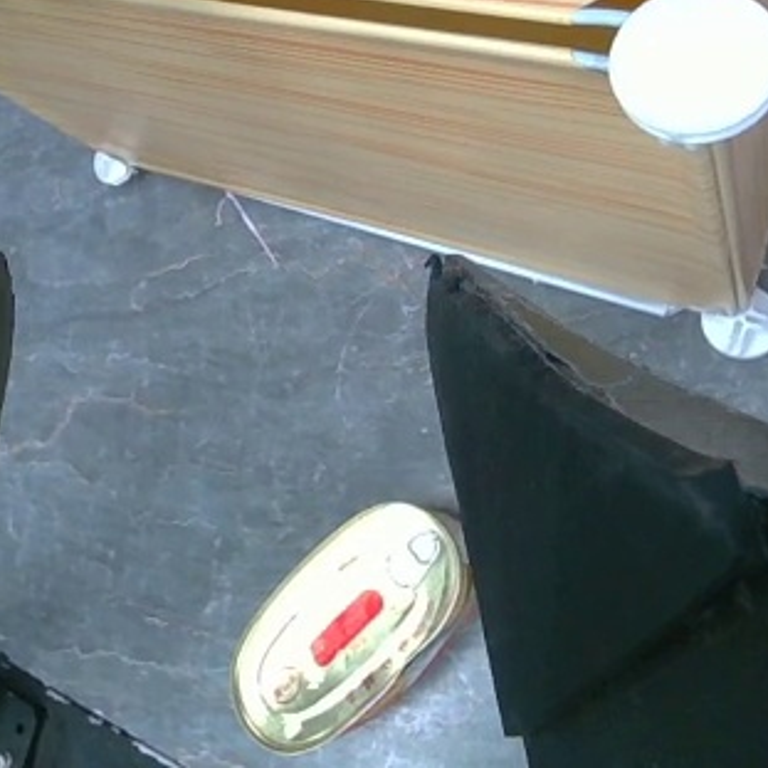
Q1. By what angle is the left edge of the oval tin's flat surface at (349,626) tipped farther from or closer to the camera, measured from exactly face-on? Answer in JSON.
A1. {"direction": "farther", "degrees": 24}

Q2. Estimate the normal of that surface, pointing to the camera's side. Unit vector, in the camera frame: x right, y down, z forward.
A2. x=-0.36, y=-0.09, z=-0.93

